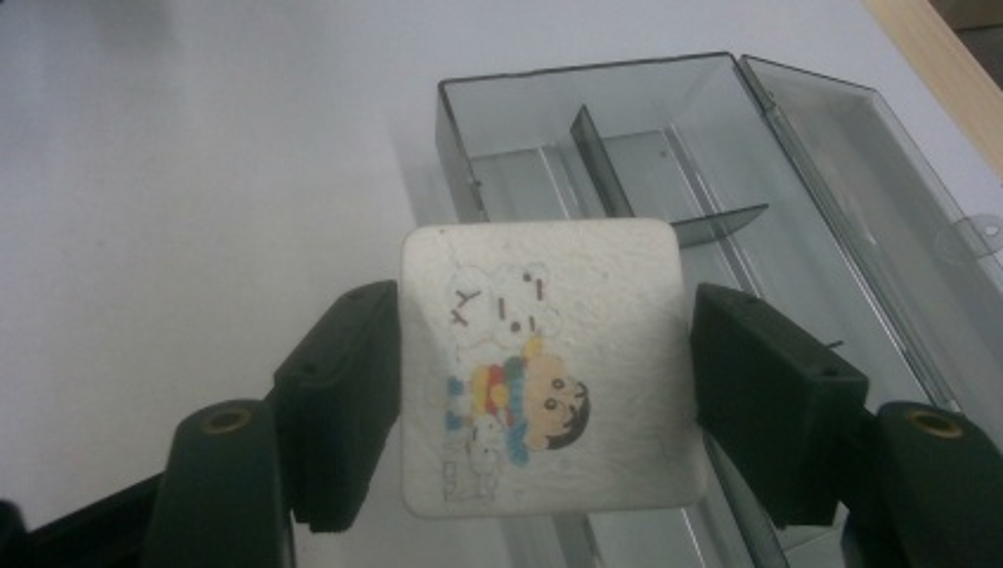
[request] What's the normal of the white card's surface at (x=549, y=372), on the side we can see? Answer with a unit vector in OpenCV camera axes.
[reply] [0.02, -0.20, -0.98]
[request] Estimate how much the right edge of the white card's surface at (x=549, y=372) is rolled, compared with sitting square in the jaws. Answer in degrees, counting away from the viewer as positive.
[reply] 1
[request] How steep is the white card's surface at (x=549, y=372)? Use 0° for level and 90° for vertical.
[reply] 15 degrees
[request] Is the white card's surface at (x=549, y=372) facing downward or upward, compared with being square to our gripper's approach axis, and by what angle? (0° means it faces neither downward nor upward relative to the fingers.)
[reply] 29 degrees up
